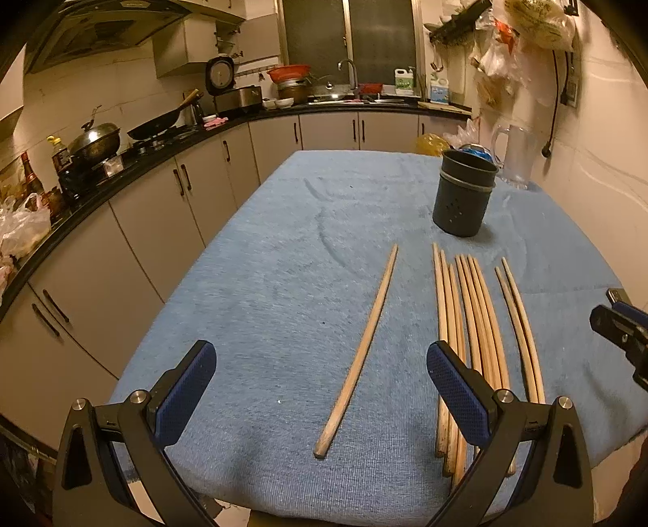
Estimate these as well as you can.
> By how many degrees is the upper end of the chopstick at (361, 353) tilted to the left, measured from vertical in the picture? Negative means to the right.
-20
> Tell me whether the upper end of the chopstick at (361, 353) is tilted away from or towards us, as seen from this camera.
away
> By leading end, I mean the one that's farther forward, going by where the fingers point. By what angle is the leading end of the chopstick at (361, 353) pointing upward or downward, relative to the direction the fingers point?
25 deg up
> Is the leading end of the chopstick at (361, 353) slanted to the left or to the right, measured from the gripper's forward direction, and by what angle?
25 deg right
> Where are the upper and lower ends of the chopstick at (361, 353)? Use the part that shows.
(396, 244) and (317, 458)
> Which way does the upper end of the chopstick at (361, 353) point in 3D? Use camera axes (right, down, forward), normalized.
x=0.38, y=-0.58, z=0.72
